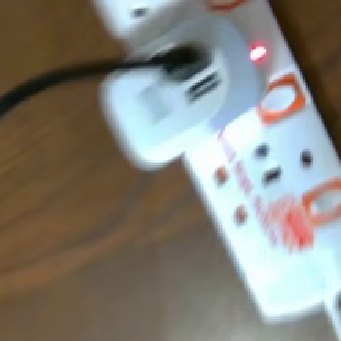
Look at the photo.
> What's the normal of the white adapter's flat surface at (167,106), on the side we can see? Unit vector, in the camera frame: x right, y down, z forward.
[-0.25, 0.20, -0.95]
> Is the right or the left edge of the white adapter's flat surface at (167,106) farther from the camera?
Left
